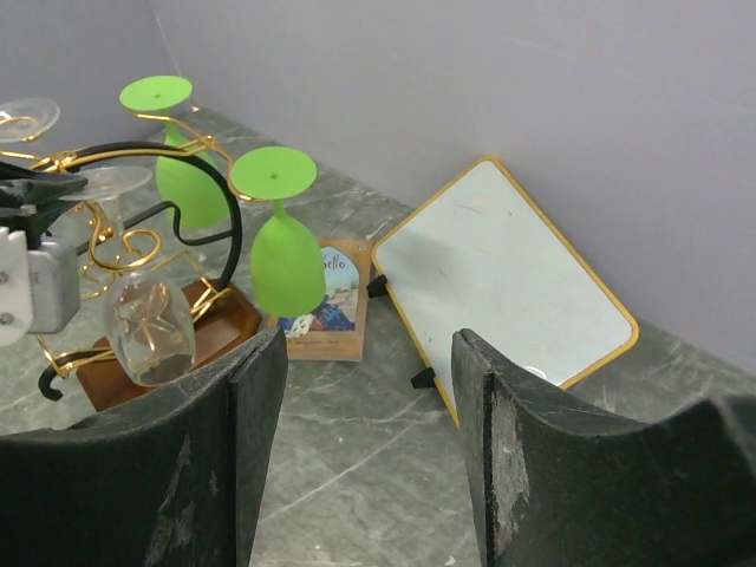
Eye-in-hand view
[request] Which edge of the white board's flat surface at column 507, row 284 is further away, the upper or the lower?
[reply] upper
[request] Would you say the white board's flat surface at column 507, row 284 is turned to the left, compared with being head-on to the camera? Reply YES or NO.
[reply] YES
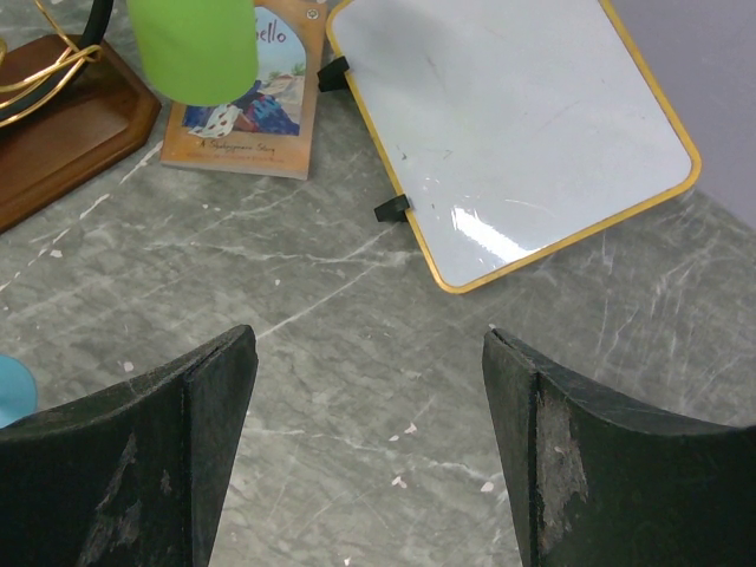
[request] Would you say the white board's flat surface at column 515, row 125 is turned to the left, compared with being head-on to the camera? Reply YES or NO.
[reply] YES
